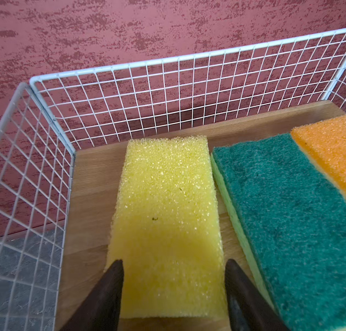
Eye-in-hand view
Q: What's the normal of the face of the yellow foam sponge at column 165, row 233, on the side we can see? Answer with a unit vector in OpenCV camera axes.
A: [0.00, -0.63, -0.78]
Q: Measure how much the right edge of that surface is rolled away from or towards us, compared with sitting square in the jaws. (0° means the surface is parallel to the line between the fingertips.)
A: 0°
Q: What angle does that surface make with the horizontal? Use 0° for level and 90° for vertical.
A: 3°
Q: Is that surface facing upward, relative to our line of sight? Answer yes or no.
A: yes
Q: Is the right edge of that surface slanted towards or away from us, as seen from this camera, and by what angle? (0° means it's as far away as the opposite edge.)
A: towards by 2°
